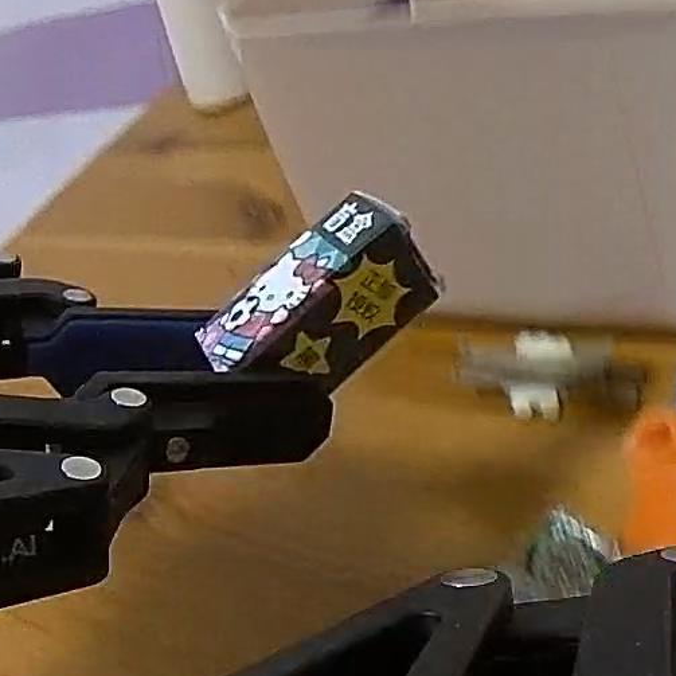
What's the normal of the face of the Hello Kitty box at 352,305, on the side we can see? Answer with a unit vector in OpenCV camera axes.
(0.41, 0.35, -0.84)

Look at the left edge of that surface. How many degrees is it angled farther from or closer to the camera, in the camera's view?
27° closer to the camera

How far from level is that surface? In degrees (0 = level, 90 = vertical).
86°

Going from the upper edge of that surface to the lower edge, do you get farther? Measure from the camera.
yes

